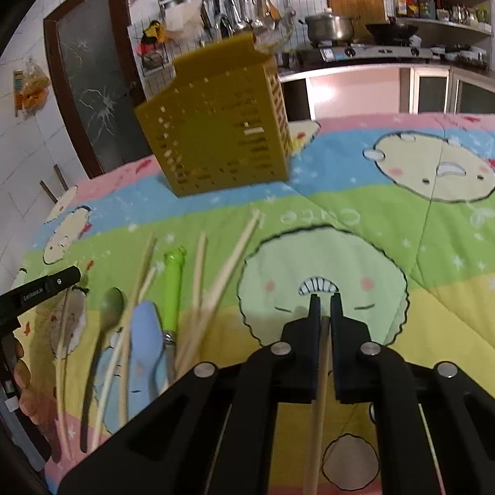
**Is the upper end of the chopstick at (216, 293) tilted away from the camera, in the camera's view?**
yes

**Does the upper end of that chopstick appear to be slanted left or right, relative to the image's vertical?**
right

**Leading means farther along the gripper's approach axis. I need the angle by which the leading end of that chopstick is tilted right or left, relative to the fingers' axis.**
16° right

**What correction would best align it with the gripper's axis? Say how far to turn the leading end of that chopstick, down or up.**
turn it 35° down

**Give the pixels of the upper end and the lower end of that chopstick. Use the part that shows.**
(259, 210) and (179, 378)

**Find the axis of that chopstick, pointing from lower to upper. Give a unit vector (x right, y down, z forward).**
[0.41, -0.77, 0.49]

